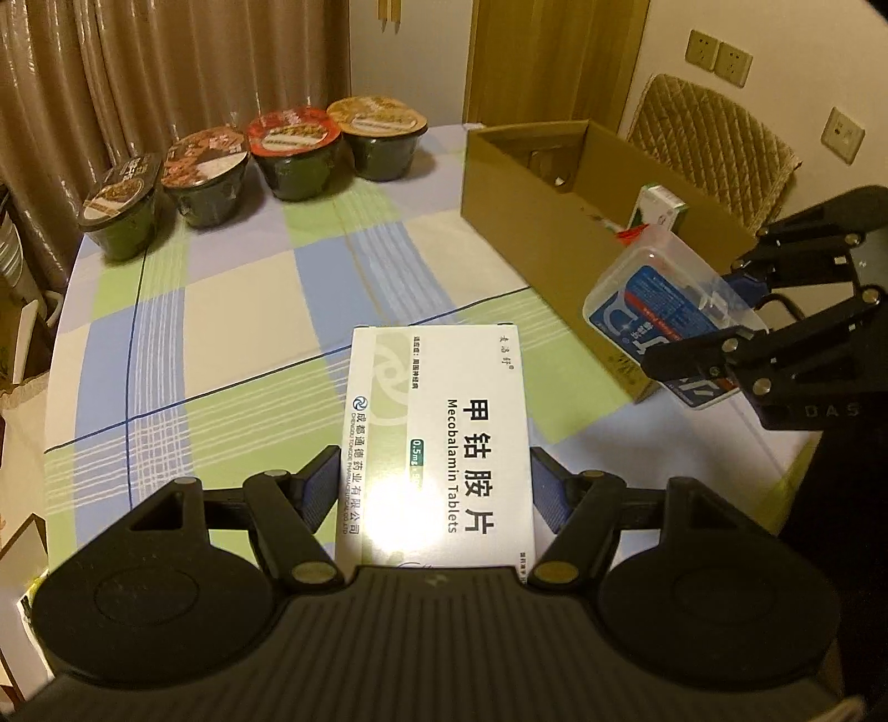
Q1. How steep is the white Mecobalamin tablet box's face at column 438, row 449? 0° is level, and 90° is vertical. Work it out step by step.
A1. Normal (right, down, forward): x=-0.01, y=-0.48, z=-0.88
Up: x=0.07, y=-0.59, z=-0.80
Result: 9 deg.

